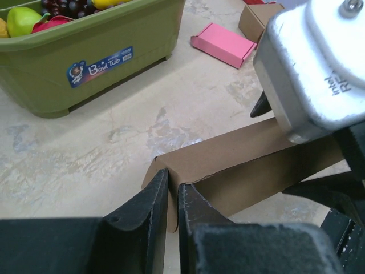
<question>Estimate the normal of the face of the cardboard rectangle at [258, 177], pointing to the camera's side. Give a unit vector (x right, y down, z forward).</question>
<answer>x=0.43, y=0.16, z=-0.89</answer>
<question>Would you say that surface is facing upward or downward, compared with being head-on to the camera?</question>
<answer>Down.</answer>
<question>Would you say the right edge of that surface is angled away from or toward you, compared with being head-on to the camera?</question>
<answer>Away.</answer>
